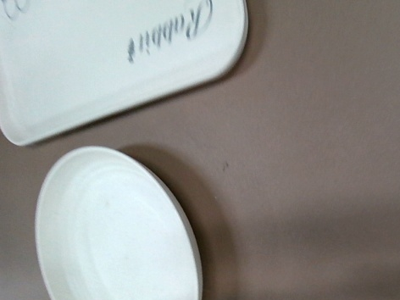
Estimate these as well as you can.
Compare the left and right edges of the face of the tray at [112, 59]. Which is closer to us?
Right
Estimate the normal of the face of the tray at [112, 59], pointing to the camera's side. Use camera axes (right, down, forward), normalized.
[-0.62, -0.01, -0.78]
